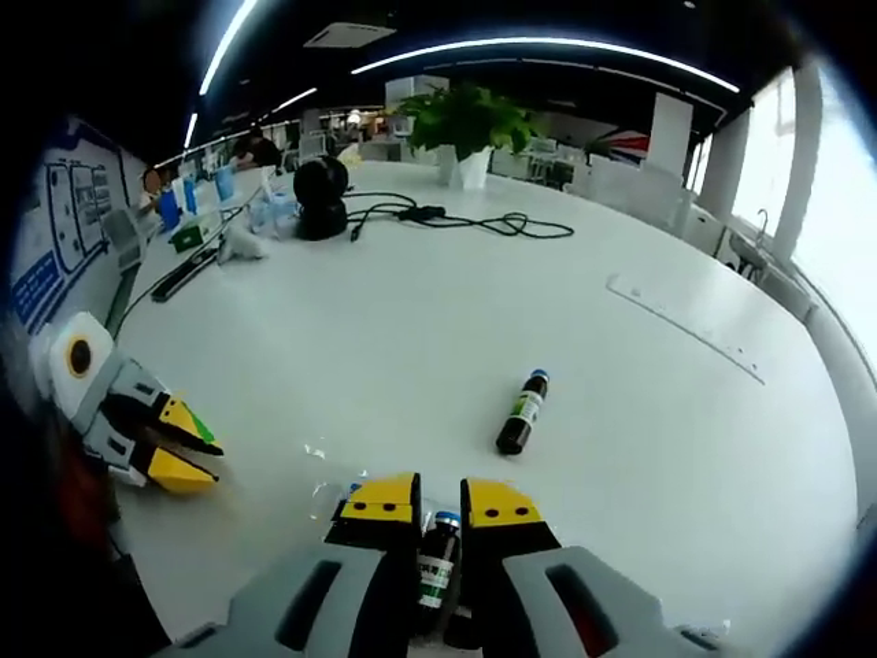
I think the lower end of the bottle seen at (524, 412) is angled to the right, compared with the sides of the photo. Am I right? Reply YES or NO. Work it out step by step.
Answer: Ends: lower (504, 454); upper (543, 370)
Result: NO
